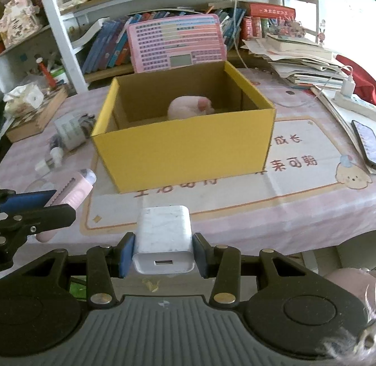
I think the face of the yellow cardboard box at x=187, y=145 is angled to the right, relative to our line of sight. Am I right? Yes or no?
yes
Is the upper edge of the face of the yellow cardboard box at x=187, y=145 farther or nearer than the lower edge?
nearer
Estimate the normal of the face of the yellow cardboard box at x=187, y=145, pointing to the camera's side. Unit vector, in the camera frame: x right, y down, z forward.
x=0.14, y=0.76, z=-0.63
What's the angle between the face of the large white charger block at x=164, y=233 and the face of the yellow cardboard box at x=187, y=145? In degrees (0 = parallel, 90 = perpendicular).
74 degrees
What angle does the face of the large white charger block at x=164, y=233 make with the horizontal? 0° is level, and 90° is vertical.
16 degrees
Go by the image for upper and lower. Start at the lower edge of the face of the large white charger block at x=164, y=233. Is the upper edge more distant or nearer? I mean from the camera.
more distant
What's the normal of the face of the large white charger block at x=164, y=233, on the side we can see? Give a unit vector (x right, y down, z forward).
x=-0.01, y=-0.82, z=-0.57
